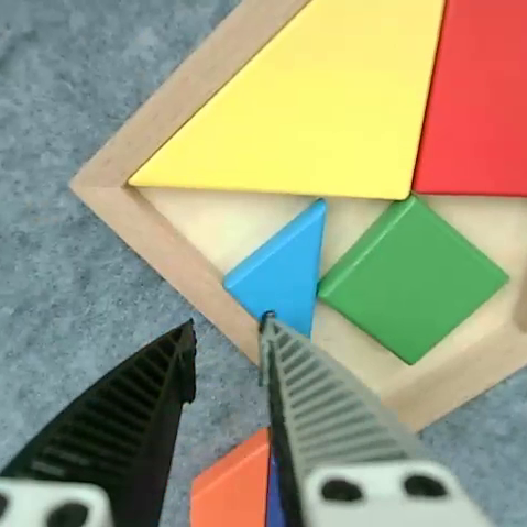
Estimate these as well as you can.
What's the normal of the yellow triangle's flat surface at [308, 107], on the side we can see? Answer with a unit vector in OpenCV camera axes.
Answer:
(0.02, 0.38, -0.93)
